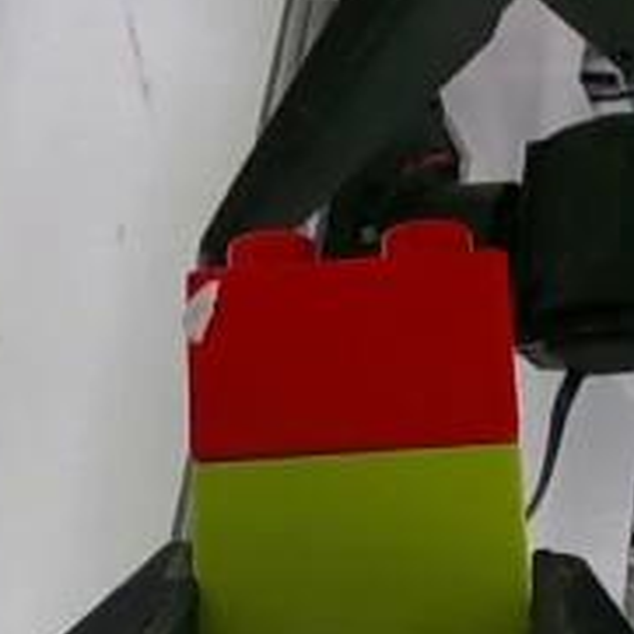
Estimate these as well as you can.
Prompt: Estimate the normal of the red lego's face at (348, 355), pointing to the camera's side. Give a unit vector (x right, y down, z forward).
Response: [-0.09, -0.30, -0.95]

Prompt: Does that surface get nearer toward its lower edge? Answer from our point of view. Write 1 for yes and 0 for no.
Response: 1

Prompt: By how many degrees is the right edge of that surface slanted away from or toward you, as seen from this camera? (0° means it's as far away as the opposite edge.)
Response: toward by 4 degrees

